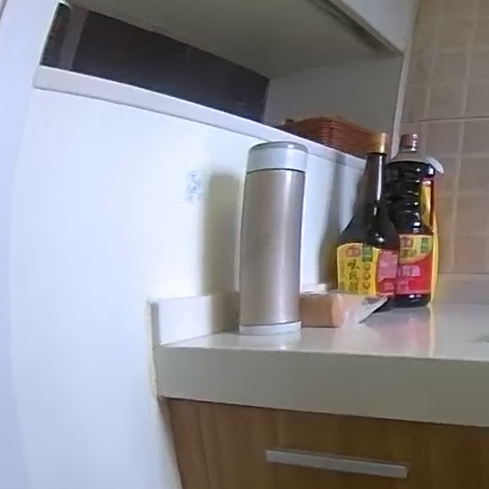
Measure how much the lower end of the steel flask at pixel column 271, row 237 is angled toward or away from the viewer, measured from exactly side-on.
4° toward.

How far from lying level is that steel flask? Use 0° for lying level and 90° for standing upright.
87°.

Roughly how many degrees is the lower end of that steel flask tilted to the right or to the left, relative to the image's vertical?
2° left.

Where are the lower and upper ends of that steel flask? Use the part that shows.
column 271, row 332 and column 278, row 141

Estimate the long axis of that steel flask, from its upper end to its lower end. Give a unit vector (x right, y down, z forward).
[0.02, 1.00, -0.06]

